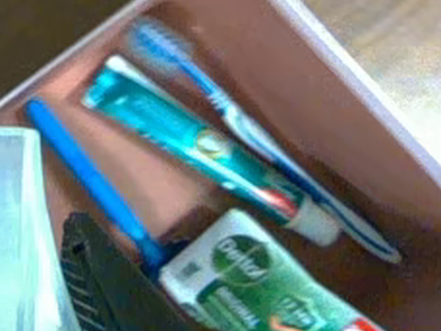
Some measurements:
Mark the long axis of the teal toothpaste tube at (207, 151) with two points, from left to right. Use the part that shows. (95, 77) and (336, 237)
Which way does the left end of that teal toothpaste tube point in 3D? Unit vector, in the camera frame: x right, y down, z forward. x=-0.82, y=-0.55, z=-0.16
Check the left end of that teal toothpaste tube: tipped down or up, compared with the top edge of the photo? Up
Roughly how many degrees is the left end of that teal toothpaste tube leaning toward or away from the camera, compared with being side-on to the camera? Toward the camera by 8°
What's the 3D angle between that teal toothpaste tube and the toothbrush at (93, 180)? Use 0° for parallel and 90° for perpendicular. 16°
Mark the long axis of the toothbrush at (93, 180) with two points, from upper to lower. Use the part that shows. (29, 101) and (163, 266)
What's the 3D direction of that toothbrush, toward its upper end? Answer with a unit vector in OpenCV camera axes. x=-0.64, y=-0.76, z=-0.11
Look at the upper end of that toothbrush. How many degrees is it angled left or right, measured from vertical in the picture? Left by 39°
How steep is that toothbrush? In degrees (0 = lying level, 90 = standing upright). 3°
